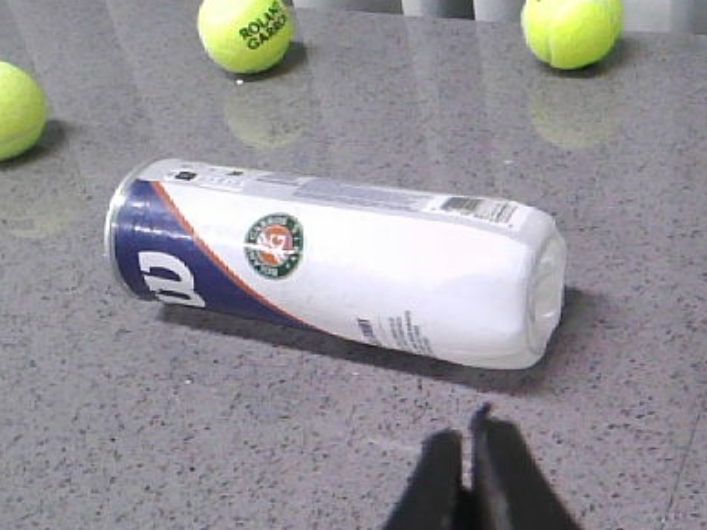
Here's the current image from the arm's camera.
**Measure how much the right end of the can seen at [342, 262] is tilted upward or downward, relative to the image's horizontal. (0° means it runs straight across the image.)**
10° downward

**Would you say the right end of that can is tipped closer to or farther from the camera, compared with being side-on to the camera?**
Closer to the camera

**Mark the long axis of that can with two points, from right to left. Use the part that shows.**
[562, 300] and [105, 222]

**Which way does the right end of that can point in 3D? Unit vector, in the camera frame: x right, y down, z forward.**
x=0.89, y=0.15, z=-0.43

